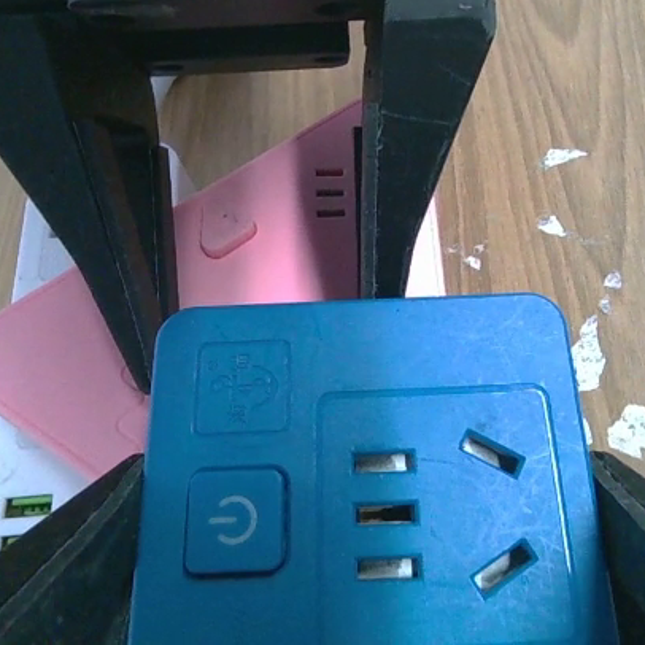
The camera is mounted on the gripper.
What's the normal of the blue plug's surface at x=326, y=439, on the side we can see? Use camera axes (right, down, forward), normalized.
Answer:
x=-0.09, y=-0.32, z=-0.94
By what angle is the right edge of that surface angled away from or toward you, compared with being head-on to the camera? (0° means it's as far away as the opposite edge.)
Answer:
toward me by 5°
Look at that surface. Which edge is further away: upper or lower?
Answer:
the upper edge
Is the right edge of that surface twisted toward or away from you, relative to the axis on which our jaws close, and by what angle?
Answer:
0°
